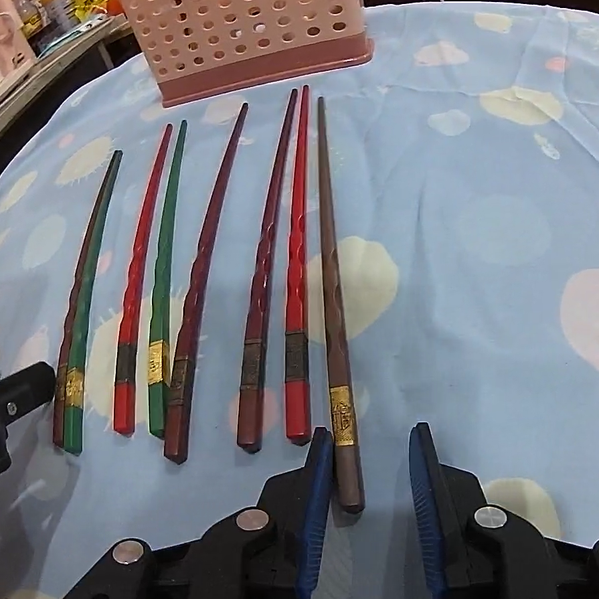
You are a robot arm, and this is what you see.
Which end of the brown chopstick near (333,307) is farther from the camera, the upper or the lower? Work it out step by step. Ends: lower (353,518); upper (320,97)
Axis, upper to lower (right, down, forward): [0.02, 0.80, -0.61]
Result: the upper end
